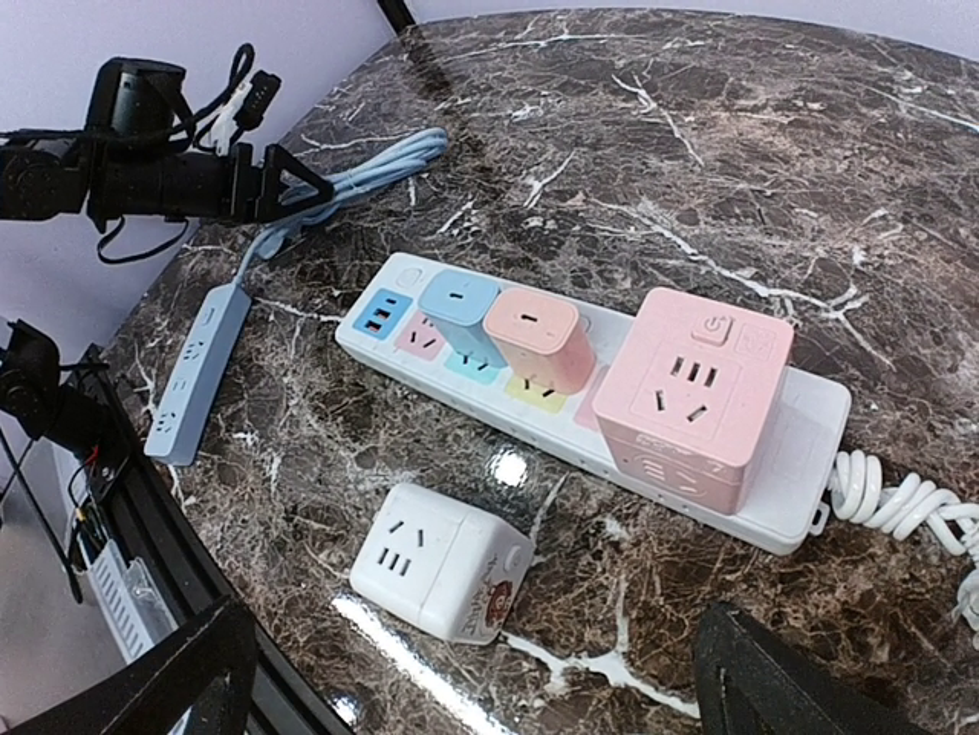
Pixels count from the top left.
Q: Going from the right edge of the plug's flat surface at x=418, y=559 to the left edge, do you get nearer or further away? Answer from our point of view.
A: Further away.
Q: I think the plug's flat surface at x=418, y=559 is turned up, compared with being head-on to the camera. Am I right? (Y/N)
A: Y
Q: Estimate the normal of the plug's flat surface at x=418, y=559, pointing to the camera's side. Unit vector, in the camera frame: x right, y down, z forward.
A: (-0.37, -0.51, -0.78)
